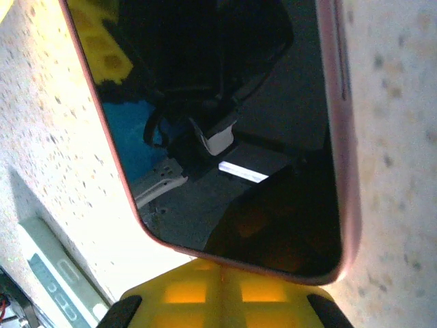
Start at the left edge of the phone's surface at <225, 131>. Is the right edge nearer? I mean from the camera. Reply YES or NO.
YES

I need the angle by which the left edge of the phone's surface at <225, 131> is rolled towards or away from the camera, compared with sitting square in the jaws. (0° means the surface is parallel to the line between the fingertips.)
Away from the camera by 34°

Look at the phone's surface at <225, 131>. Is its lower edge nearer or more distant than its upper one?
More distant

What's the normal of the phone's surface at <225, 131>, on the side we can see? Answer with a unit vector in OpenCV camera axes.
(-0.56, 0.32, -0.76)

